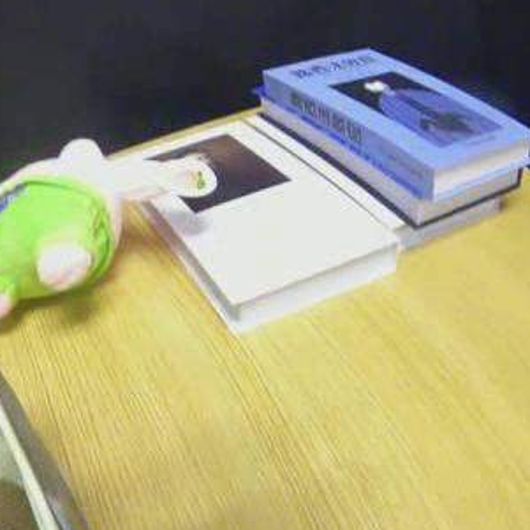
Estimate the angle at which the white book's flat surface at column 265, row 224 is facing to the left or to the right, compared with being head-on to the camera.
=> left by 6°
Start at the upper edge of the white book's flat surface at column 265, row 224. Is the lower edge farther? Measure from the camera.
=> no
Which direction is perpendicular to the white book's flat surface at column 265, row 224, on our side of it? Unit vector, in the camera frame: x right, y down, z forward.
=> x=-0.05, y=-0.73, z=-0.68
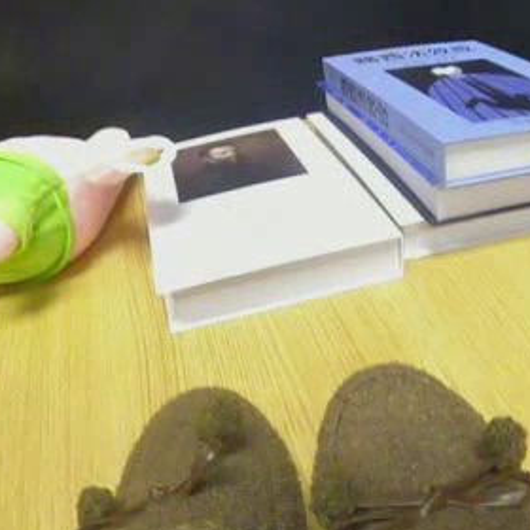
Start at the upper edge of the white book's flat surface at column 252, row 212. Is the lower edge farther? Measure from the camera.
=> no
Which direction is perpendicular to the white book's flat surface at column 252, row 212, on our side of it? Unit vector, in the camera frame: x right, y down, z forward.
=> x=-0.19, y=-0.80, z=-0.57
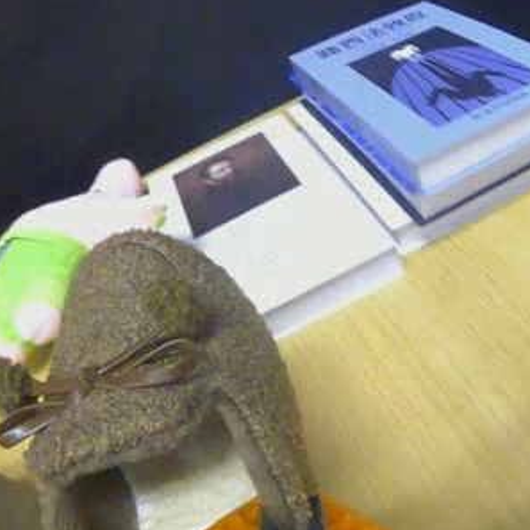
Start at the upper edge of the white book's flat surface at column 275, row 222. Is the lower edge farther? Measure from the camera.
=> no
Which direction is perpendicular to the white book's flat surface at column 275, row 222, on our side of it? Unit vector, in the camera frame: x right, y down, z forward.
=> x=-0.38, y=-0.64, z=-0.67
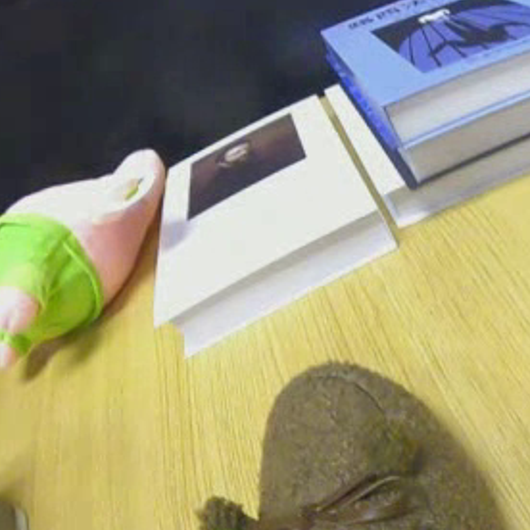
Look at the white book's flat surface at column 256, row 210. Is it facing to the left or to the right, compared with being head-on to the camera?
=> left
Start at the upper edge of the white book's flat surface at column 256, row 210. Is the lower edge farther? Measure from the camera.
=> no
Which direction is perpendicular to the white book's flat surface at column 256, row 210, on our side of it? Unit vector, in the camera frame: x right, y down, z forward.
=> x=-0.51, y=-0.69, z=-0.52
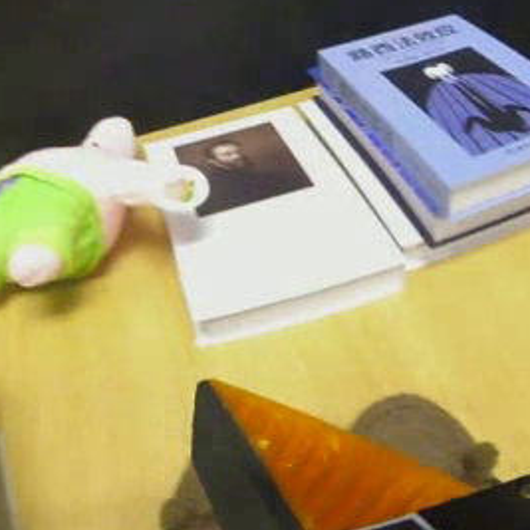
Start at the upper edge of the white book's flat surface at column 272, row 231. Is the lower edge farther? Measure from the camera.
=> no
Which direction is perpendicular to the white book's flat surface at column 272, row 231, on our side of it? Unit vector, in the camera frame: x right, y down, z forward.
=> x=-0.11, y=-0.69, z=-0.72
